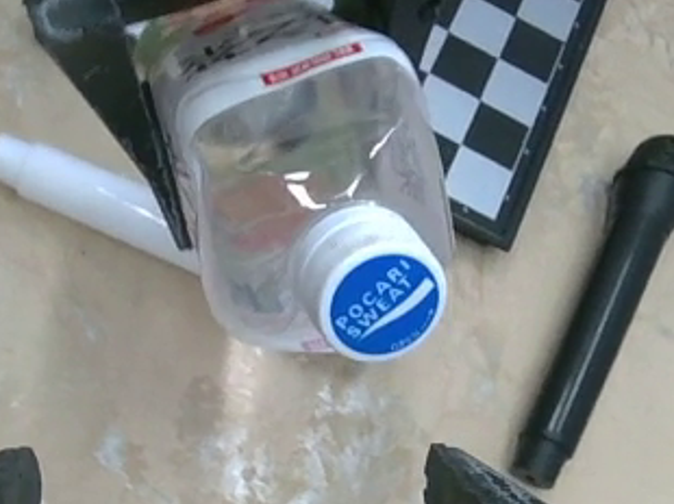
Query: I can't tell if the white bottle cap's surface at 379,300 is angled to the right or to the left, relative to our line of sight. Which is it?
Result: right
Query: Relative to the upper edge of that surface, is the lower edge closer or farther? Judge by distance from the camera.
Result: farther
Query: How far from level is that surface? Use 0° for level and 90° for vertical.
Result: 45°
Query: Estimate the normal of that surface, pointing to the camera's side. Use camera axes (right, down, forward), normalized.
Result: (0.28, 0.37, -0.89)
